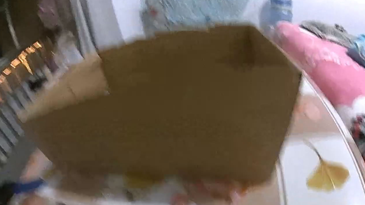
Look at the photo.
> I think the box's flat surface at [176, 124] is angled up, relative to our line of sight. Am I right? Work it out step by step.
Normal (right, down, forward): x=-0.22, y=0.62, z=-0.76
Result: No
